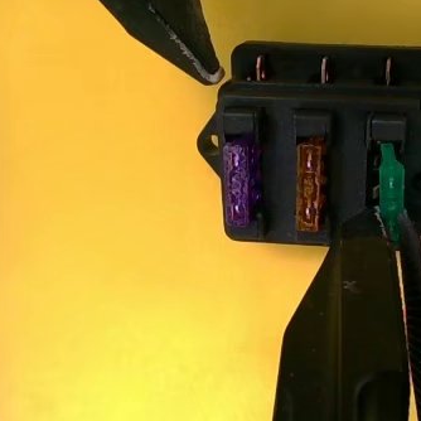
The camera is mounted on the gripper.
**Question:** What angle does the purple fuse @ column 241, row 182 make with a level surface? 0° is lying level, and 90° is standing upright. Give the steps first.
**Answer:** Ends: upper column 239, row 137; lower column 242, row 226
Axis, lower to upper (right, down, forward): [-0.06, -0.91, -0.40]
Up: [-0.32, 0.29, -0.90]
Result: 7°

